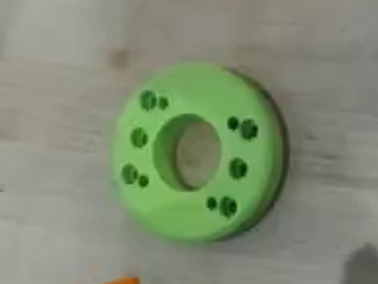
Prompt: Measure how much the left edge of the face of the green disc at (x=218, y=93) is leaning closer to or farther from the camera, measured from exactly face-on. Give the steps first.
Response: Normal (right, down, forward): (-0.47, -0.10, -0.88)
Result: 26 degrees farther

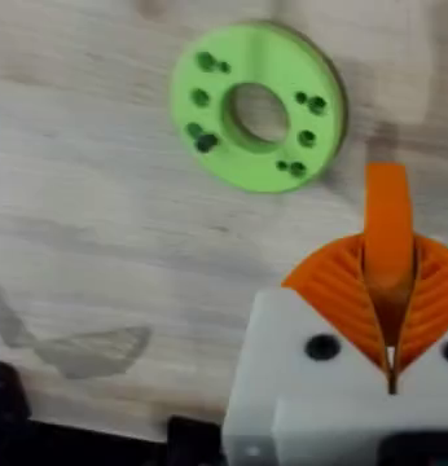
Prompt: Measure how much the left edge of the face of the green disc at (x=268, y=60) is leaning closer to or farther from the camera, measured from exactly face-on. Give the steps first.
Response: Normal (right, down, forward): (-0.34, 0.53, -0.78)
Result: 17 degrees farther

